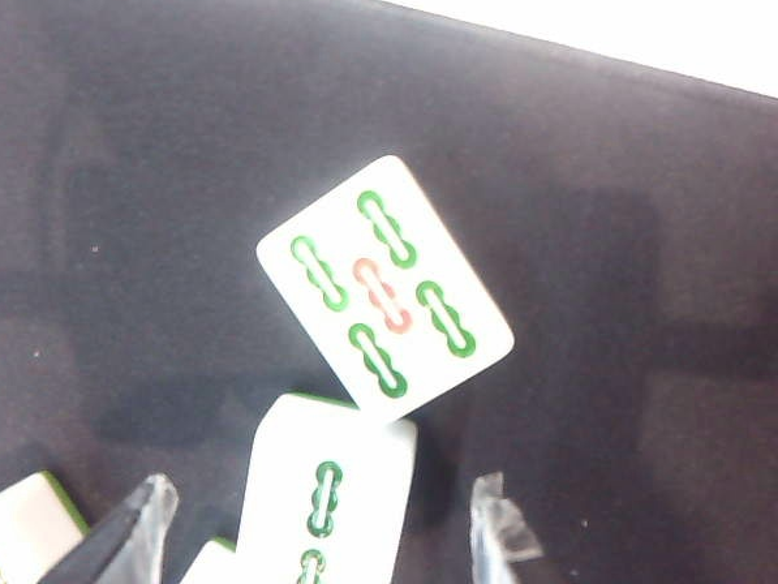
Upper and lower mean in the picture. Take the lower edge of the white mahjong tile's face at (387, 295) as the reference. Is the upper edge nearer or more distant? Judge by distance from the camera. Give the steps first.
Normal (right, down, forward): [-0.09, 0.20, -0.97]
Result: nearer
